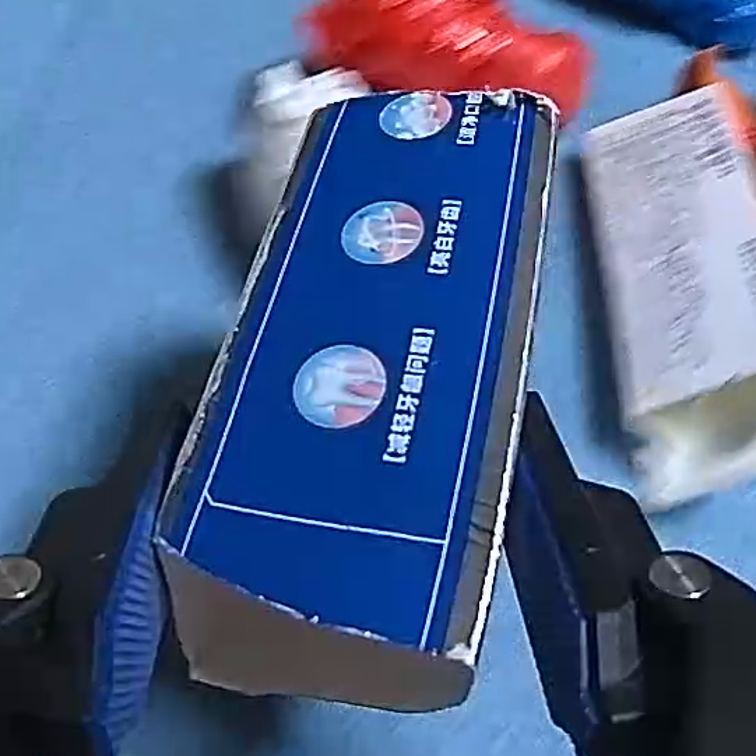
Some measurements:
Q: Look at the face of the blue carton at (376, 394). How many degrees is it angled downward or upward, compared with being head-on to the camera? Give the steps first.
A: Normal (right, down, forward): (-0.12, -0.47, -0.87)
Result: Up by 27 deg
